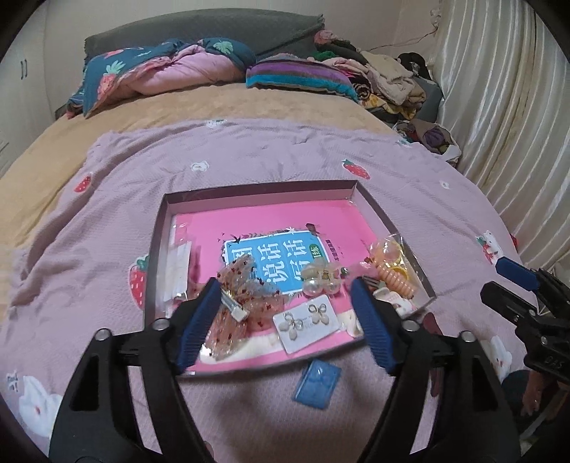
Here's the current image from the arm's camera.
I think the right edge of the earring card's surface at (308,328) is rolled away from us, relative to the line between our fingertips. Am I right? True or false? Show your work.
Normal (right, down, forward): (0.33, -0.42, -0.84)
Line between the fingertips: (1.00, 0.01, 0.02)
Result: true
